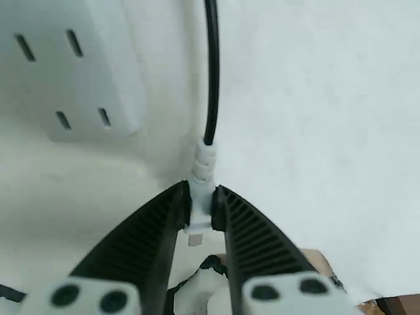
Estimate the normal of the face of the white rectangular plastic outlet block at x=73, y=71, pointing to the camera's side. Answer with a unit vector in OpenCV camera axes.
[0.01, 0.69, -0.72]

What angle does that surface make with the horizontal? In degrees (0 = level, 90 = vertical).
2°.

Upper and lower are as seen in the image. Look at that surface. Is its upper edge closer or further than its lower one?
Closer.

